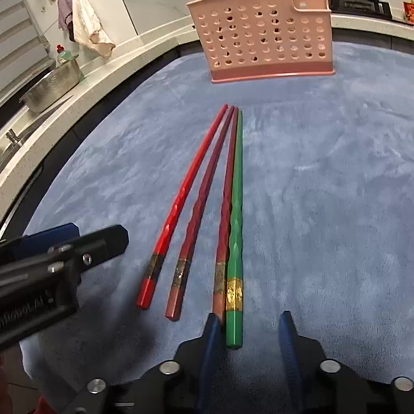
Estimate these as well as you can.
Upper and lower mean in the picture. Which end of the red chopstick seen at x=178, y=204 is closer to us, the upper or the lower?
Lower
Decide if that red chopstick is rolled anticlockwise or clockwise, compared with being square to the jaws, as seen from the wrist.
Clockwise
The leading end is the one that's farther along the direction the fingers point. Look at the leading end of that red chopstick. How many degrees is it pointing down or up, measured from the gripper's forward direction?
50° up
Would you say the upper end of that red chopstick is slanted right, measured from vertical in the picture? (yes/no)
Yes
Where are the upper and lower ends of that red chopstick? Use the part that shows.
x=226, y=104 and x=141, y=308
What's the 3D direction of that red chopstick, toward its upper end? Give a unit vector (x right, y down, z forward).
(0.27, -0.78, 0.56)
